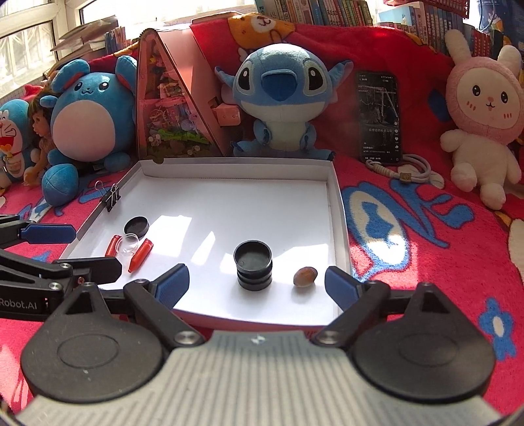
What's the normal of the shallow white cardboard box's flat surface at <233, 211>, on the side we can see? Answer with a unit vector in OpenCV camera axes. x=-0.05, y=-0.73, z=-0.69
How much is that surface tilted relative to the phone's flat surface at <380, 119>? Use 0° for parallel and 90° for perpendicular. 59°
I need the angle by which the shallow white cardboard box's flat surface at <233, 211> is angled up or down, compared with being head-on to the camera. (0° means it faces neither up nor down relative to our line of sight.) 47° up
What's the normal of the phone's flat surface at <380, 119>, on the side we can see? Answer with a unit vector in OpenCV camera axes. x=-0.27, y=0.21, z=-0.94
